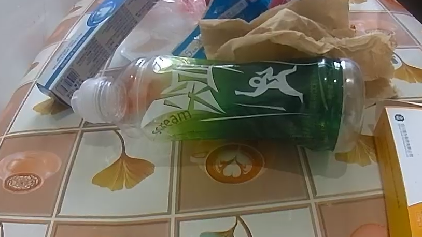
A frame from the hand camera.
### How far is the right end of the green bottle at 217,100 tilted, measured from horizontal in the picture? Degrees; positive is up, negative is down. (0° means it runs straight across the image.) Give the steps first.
Ends: right 363,109; left 71,100
Result: -2

